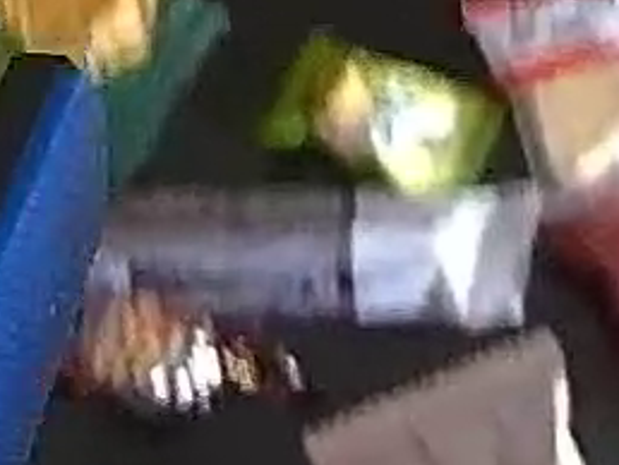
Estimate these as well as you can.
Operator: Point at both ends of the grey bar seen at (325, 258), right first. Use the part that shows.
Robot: (548, 270) and (102, 238)
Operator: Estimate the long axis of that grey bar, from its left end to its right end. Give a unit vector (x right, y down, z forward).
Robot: (0.99, 0.07, -0.13)
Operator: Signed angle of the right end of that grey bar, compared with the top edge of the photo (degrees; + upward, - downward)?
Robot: -4
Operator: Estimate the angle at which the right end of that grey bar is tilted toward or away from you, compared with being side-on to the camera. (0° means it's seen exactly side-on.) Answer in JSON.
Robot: {"direction": "toward", "degrees": 7}
